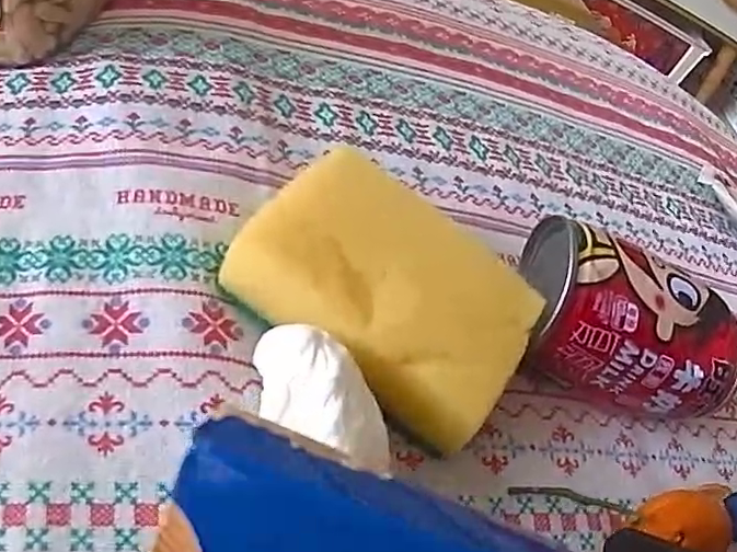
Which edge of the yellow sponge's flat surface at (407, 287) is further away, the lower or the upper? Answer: upper
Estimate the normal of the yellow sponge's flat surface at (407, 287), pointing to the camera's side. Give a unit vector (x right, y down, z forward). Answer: [0.36, -0.52, -0.77]
